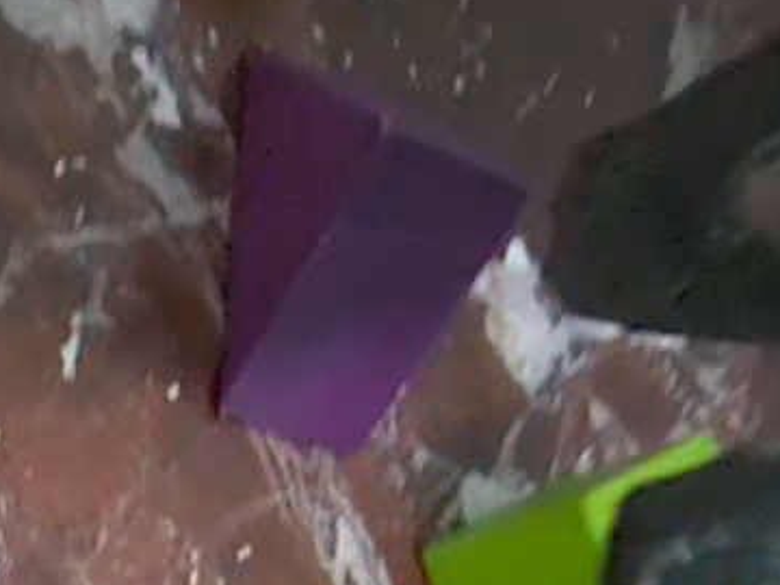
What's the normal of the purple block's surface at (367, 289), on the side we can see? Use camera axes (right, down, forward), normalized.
(0.51, 0.40, -0.76)
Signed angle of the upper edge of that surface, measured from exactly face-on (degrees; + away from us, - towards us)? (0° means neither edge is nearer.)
-27
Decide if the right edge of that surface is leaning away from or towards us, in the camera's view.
away
